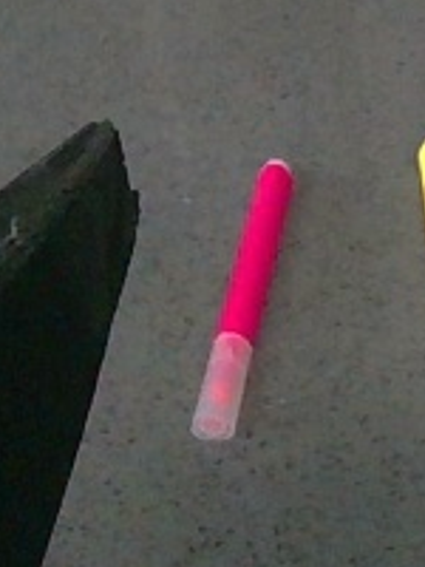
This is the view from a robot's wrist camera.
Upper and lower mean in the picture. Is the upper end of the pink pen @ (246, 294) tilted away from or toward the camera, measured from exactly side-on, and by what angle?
40° away from the camera
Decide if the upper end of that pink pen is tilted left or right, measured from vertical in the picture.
Right
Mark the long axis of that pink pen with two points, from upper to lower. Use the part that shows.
(280, 160) and (210, 440)
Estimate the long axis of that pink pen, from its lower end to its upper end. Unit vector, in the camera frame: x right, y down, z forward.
(0.20, -0.75, 0.63)
